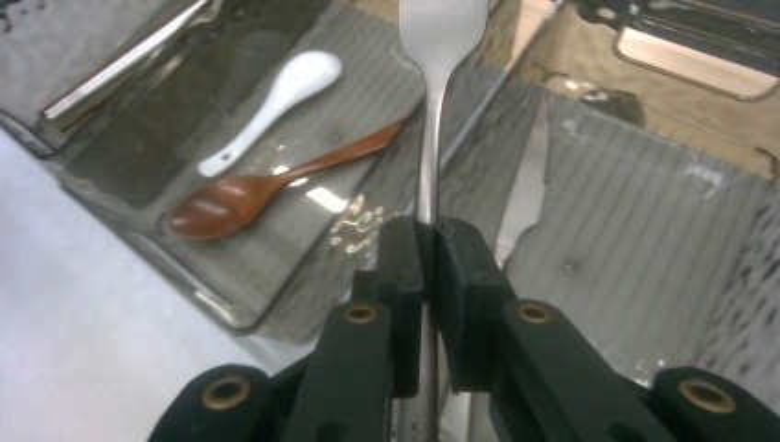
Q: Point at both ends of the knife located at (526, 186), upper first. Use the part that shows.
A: (551, 99) and (503, 267)
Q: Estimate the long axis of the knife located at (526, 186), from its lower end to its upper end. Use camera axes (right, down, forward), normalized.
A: (0.35, -0.89, 0.30)
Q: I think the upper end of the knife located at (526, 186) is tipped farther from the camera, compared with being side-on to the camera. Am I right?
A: Yep.
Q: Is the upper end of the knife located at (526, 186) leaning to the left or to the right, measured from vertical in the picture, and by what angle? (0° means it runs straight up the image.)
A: 16° right.
